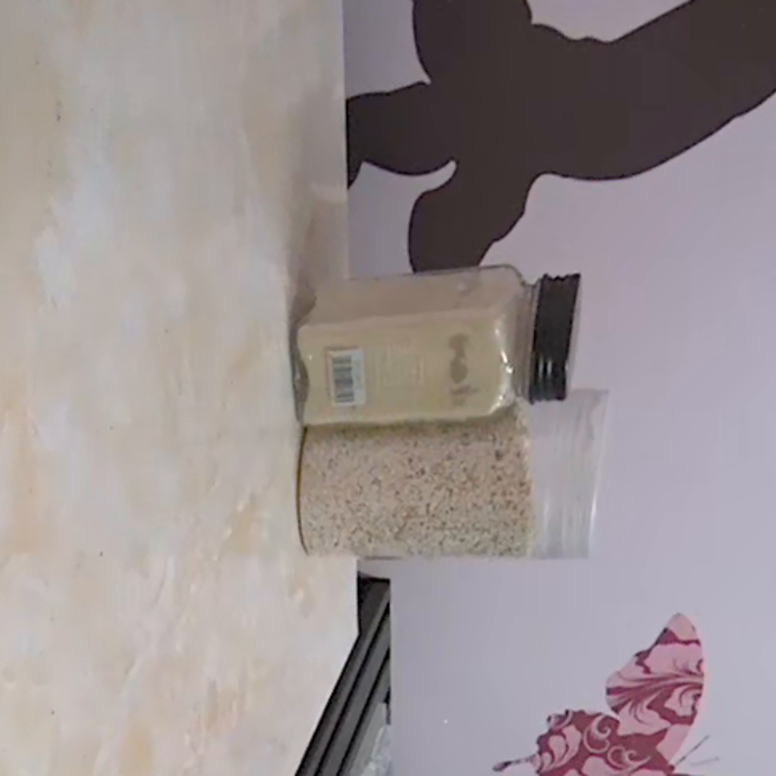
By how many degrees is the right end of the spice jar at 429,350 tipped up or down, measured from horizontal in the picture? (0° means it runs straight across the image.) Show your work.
Ends: right 574,340; left 295,360
Result: Up by 4°
